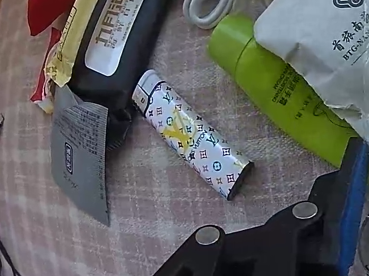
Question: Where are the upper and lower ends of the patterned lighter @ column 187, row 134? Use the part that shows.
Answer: column 139, row 78 and column 241, row 186

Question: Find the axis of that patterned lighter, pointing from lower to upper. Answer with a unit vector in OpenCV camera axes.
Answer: [-0.62, -0.61, 0.50]

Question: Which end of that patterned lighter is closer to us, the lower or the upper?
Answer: Lower.

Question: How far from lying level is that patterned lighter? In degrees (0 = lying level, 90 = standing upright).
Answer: 0 deg.

